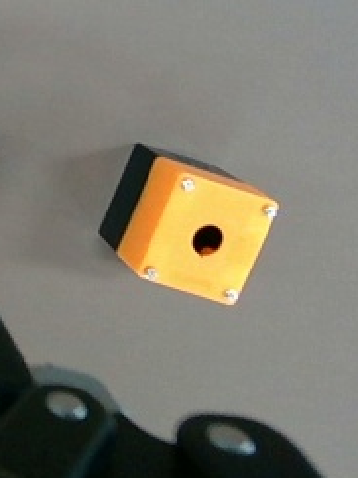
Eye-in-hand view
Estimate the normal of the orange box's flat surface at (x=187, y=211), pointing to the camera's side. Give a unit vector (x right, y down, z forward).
(0.44, 0.39, -0.81)
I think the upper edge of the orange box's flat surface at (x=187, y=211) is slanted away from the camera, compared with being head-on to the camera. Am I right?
no
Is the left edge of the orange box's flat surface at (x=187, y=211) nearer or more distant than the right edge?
nearer
